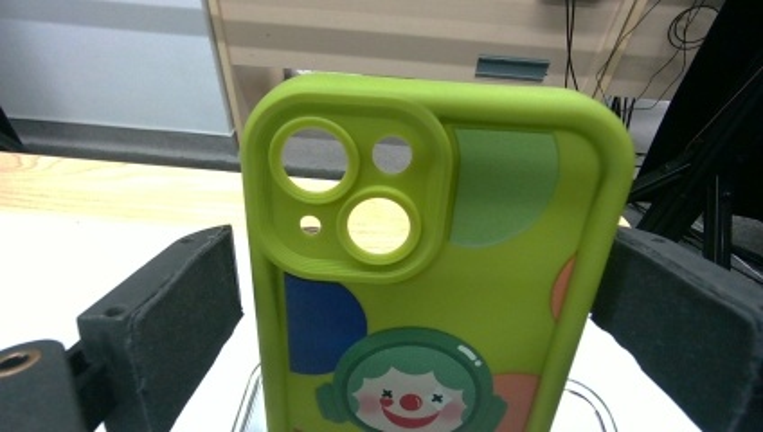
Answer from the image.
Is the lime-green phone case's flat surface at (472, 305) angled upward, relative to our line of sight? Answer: no
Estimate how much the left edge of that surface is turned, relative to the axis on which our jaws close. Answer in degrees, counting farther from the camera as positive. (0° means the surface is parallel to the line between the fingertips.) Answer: 2
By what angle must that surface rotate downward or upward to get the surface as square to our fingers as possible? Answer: turn it 7 degrees upward
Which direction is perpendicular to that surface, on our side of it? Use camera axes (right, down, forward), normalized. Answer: x=-0.03, y=0.43, z=-0.90
